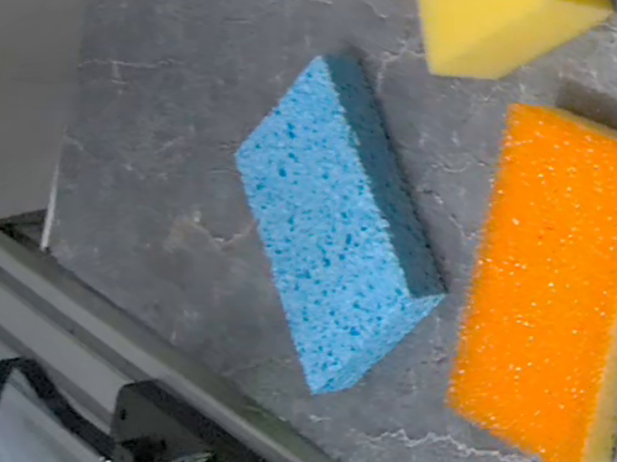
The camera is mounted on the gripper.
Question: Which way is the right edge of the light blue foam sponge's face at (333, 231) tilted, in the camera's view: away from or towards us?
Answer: Towards

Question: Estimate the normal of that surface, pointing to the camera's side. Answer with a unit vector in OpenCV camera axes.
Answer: (-0.87, 0.03, -0.49)

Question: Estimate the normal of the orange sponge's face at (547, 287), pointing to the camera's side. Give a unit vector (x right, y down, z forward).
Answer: (-0.87, 0.03, -0.49)

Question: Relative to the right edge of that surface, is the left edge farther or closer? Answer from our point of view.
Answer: Farther

